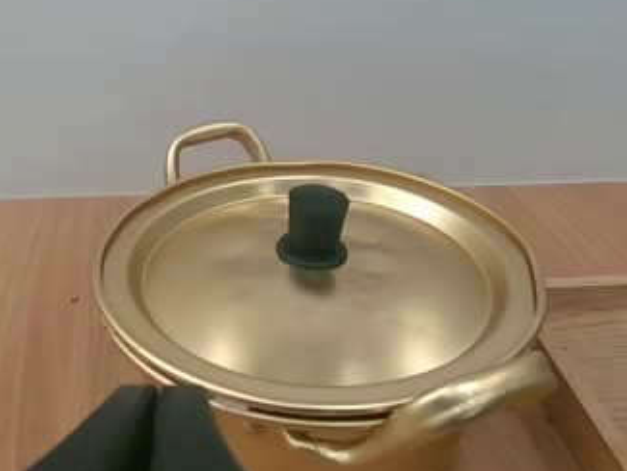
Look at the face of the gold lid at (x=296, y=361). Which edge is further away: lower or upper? Upper.
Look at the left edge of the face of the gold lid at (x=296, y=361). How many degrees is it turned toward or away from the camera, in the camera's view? 2 degrees toward.
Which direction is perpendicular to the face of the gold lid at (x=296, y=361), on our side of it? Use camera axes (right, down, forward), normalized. (0.03, -0.85, -0.52)
